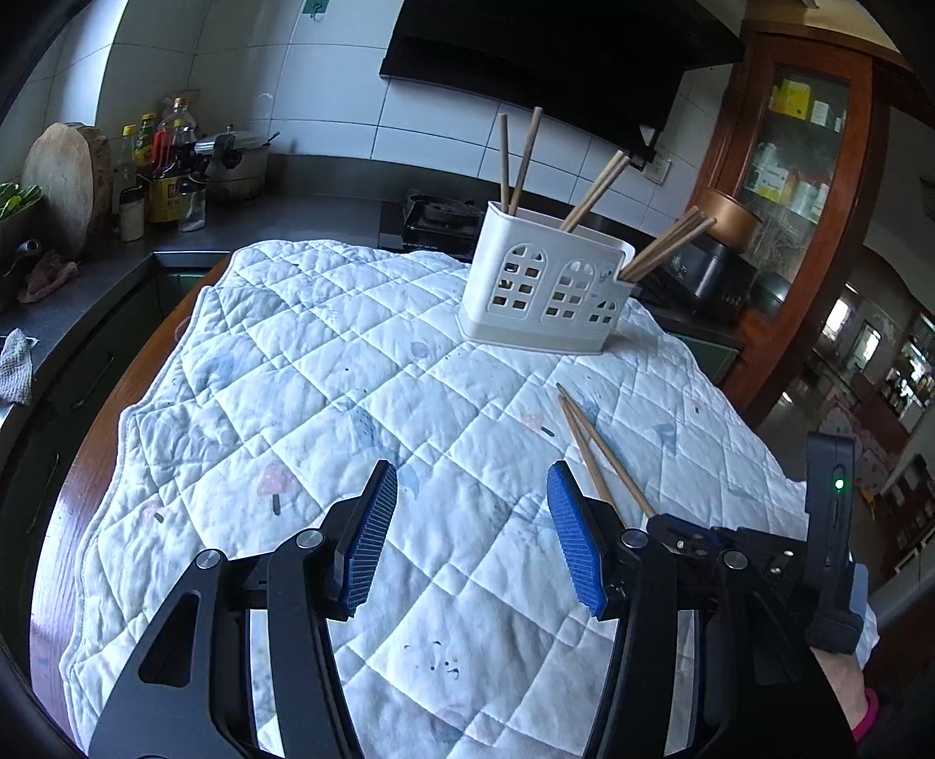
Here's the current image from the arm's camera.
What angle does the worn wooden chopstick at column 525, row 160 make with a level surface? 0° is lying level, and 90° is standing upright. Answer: 86°.
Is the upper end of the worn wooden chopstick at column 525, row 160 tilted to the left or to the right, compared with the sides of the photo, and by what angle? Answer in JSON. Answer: {"direction": "right", "degrees": 14}
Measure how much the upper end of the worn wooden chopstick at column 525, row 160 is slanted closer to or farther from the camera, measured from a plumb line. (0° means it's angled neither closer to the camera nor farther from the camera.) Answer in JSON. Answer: {"direction": "closer", "degrees": 2}
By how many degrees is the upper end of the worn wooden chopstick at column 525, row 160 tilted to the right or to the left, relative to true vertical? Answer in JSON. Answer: {"direction": "left", "degrees": 3}
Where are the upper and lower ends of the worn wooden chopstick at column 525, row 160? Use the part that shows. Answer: column 539, row 107 and column 511, row 215
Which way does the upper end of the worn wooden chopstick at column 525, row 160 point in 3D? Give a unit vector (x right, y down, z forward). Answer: [0.19, -0.77, -0.61]
